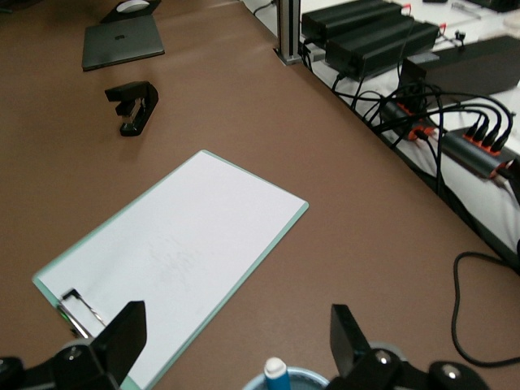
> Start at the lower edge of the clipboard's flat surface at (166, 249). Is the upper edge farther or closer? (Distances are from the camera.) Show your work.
Normal (right, down, forward): (-0.07, -0.68, -0.73)
Result: Farther.
